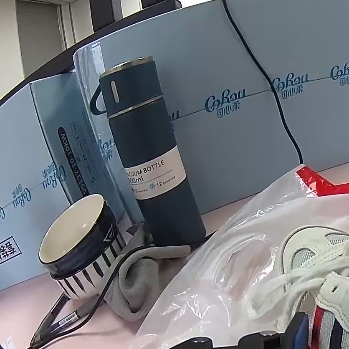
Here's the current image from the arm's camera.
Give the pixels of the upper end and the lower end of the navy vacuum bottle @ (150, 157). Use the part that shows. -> (124, 62) and (186, 250)
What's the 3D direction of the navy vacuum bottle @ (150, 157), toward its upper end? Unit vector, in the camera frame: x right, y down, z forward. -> (-0.34, -0.90, -0.27)
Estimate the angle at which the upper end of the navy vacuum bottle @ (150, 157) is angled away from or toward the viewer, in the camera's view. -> Toward by 12 degrees
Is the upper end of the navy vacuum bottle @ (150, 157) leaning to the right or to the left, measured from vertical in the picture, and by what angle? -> Left by 18 degrees
